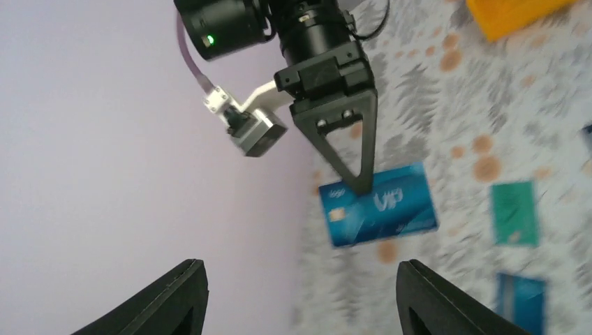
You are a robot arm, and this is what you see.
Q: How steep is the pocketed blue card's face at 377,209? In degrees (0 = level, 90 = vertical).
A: 42°
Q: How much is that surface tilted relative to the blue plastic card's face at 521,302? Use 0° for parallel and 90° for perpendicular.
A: 42°
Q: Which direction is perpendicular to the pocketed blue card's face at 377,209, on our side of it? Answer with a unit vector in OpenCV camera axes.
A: x=-0.27, y=-0.05, z=-0.96
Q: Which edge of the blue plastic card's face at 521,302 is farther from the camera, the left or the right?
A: the left edge
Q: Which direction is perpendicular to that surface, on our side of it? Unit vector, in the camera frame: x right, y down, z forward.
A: x=-0.80, y=-0.25, z=-0.54
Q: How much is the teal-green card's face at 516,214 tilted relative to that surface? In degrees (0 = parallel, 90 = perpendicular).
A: 1°
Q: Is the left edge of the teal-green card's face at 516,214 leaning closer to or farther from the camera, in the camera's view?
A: farther from the camera
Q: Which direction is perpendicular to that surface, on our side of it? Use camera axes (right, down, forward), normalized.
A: x=-0.81, y=-0.23, z=-0.53
